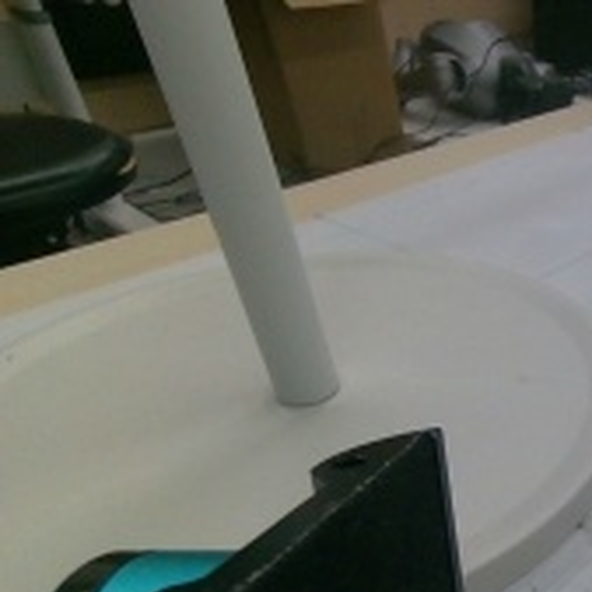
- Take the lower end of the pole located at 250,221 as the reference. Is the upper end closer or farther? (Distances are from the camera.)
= closer
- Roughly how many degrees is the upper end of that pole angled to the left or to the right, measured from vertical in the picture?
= to the left by 19 degrees
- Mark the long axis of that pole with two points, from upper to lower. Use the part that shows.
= 175,1 and 313,405
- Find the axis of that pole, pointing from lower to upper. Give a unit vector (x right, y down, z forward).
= x=-0.23, y=-0.90, z=-0.37
